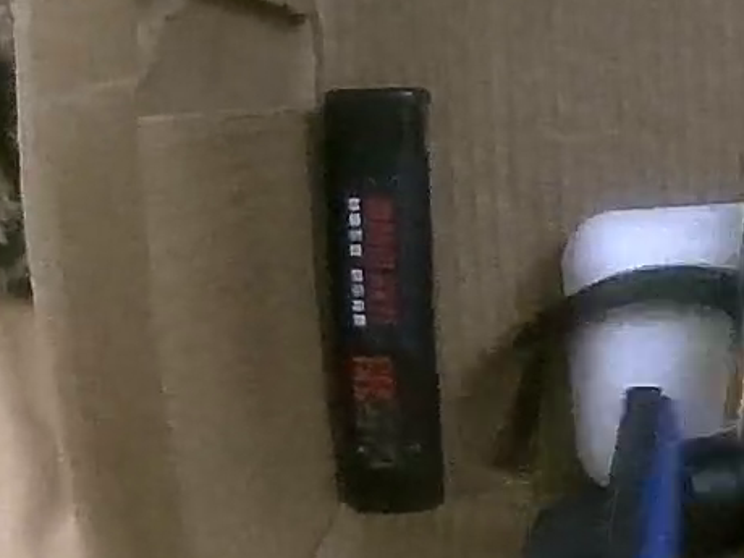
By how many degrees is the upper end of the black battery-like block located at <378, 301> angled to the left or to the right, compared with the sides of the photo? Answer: 3 deg left
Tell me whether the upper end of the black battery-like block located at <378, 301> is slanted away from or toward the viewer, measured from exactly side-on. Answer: toward
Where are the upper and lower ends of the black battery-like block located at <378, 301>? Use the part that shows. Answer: <374, 88> and <392, 513>
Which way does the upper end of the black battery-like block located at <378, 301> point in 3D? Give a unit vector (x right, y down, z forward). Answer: [-0.03, -0.99, -0.15]
